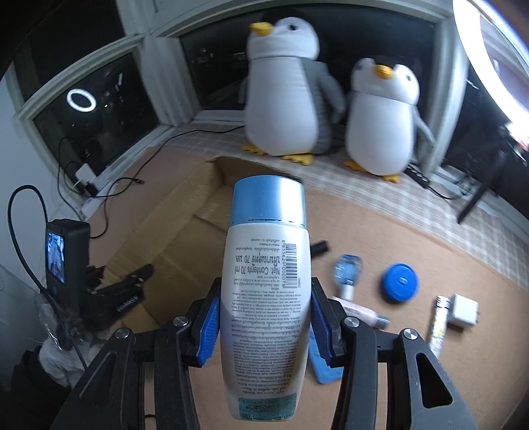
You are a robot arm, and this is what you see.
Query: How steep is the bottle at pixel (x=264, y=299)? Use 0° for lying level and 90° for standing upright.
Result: 17 degrees
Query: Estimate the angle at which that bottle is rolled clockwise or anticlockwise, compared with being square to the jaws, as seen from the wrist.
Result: 2 degrees clockwise
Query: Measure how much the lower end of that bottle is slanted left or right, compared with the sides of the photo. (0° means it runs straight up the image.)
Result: 2 degrees left
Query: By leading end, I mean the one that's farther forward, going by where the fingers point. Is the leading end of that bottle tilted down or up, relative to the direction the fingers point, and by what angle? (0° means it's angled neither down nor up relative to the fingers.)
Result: 58 degrees up
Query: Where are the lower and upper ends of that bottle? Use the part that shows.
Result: (x=260, y=420) and (x=267, y=175)
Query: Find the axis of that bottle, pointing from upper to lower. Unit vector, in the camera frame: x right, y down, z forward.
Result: x=-0.03, y=0.93, z=-0.37
